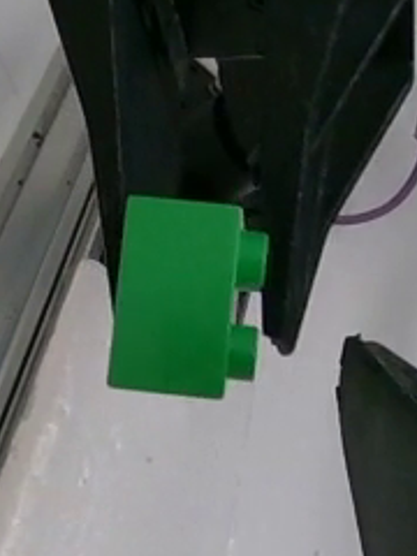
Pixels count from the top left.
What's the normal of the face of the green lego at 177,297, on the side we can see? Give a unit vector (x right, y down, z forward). [-0.09, -0.08, -0.99]
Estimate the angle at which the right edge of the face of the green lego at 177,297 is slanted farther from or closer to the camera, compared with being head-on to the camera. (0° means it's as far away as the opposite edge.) closer to the camera by 7°
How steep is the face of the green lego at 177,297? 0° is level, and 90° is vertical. 53°
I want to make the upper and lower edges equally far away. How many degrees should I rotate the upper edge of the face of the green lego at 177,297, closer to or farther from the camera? turn it closer to the camera by 3°
